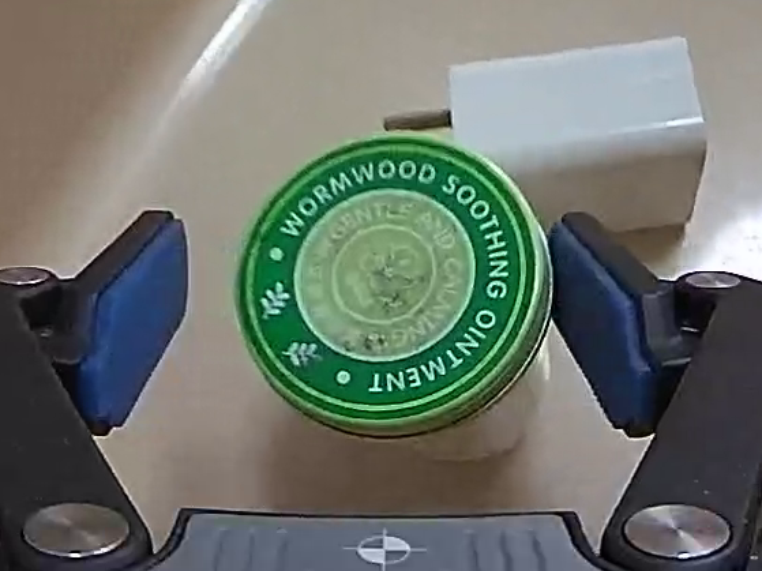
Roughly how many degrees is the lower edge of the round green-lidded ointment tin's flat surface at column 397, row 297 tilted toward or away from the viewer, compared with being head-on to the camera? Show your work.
Normal (right, down, forward): (-0.21, -0.32, -0.92)
Result: Toward by 18 degrees

